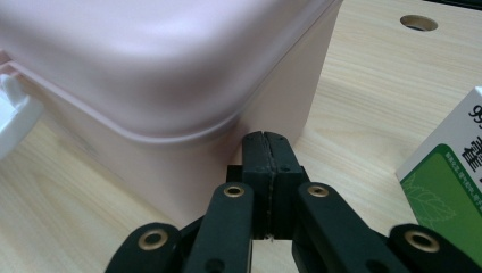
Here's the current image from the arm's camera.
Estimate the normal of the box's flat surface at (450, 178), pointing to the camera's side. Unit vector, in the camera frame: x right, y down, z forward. [-1.00, 0.03, 0.02]
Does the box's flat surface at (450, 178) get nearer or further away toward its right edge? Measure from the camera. nearer
